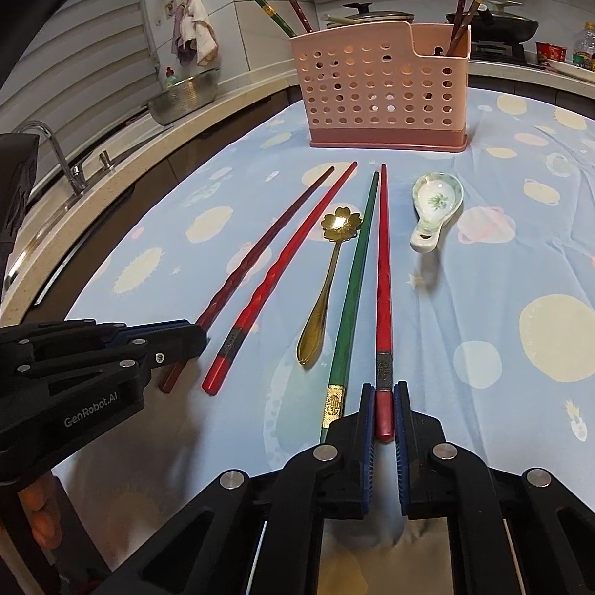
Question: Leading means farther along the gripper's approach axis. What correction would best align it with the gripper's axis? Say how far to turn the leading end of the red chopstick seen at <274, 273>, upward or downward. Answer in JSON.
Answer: {"turn": "down", "degrees": 40}

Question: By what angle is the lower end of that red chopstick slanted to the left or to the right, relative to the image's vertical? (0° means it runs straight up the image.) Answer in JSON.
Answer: {"direction": "left", "degrees": 33}

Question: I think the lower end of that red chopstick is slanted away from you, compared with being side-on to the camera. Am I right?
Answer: No

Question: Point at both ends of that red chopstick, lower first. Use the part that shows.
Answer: <207, 393> and <356, 162>

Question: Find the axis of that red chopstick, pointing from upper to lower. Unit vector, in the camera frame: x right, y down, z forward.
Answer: [-0.41, 0.75, -0.52]

